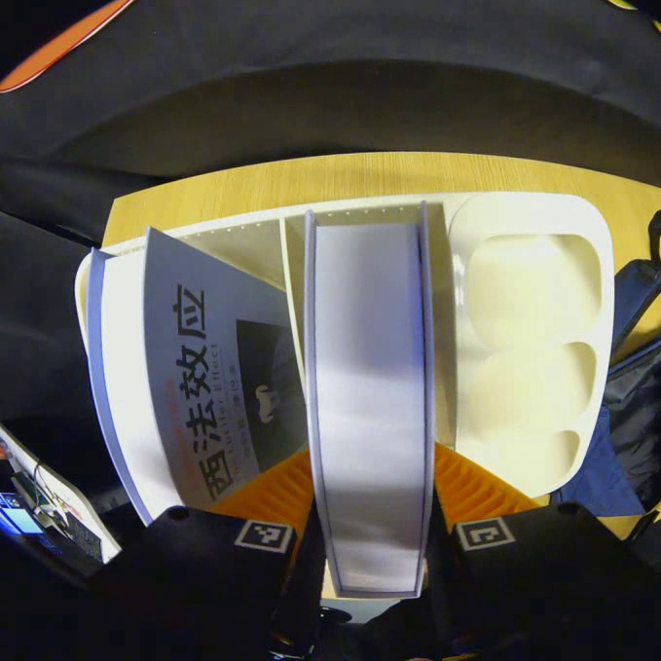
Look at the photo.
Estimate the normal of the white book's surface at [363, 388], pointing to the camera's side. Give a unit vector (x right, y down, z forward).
x=-0.15, y=-0.05, z=-0.99
